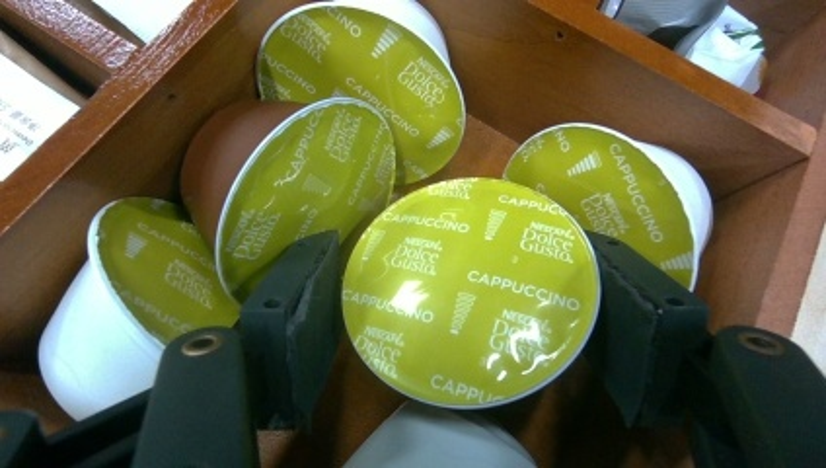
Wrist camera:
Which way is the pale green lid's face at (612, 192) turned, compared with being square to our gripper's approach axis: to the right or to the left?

left

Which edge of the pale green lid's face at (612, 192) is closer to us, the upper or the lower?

upper

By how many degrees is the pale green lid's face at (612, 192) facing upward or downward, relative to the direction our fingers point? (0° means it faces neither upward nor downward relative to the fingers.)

9 degrees down

